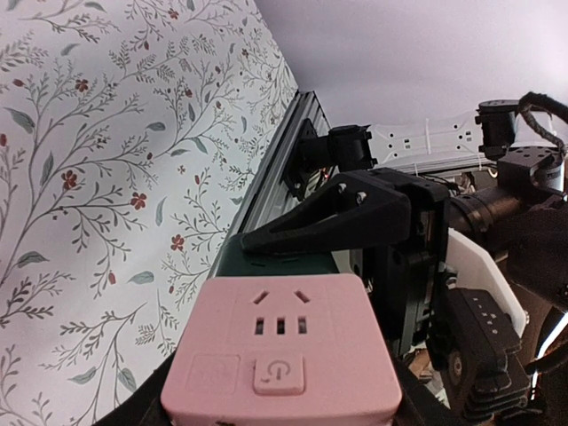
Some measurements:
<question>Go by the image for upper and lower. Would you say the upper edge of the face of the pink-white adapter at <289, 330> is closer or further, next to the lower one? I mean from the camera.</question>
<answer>Further</answer>
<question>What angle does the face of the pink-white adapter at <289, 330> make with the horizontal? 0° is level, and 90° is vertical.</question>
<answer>70 deg</answer>
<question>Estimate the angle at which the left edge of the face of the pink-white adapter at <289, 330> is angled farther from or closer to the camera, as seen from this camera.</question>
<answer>3 deg closer to the camera</answer>
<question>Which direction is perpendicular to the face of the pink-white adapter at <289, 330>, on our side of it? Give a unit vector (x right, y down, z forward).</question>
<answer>x=0.02, y=-0.89, z=-0.46</answer>
